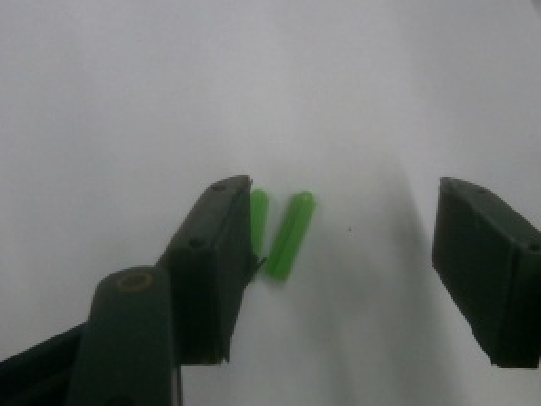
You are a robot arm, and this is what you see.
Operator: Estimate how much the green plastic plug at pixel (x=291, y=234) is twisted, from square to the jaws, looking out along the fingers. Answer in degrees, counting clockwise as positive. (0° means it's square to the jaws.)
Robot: 23
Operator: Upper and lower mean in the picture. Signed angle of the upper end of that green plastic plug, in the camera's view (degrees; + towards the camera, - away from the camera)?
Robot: 5
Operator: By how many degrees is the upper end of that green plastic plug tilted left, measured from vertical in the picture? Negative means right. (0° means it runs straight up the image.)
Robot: -22
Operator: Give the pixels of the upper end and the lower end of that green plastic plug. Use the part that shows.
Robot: (x=308, y=191) and (x=273, y=277)
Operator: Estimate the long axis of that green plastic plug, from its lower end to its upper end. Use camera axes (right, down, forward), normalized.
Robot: [0.37, -0.93, -0.03]
